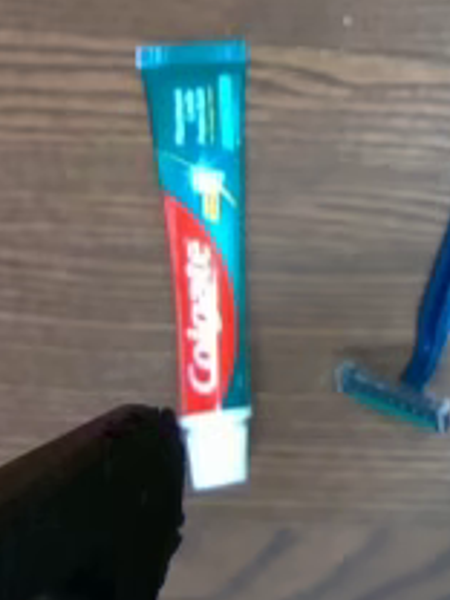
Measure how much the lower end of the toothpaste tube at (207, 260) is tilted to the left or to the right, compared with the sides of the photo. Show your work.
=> Ends: lower (225, 485); upper (190, 42)
Result: 4° right
